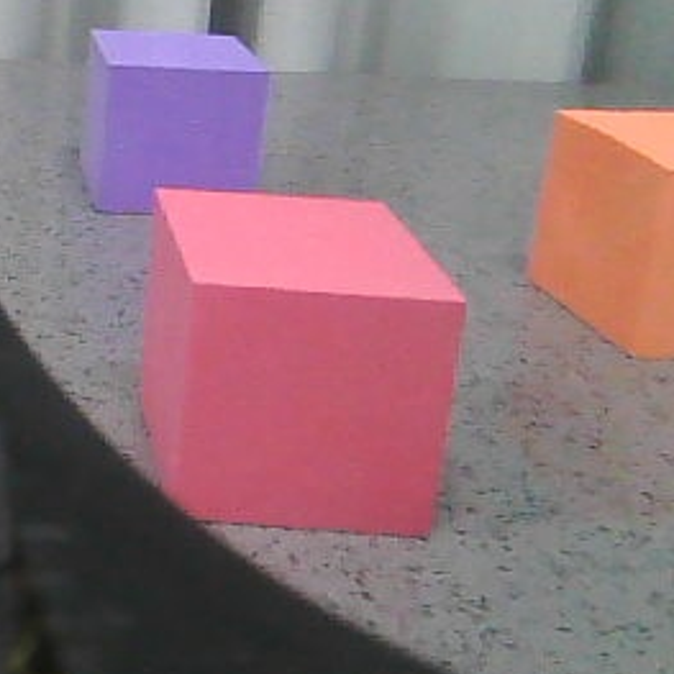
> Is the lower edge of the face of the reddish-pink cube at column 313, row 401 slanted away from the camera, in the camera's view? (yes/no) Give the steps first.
Normal (right, down, forward): (0.19, 0.46, -0.87)
Result: Yes
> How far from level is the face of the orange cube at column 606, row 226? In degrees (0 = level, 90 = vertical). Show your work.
Normal (right, down, forward): (-0.93, 0.04, -0.38)
Up: (0.15, -0.90, -0.42)
Result: 89°
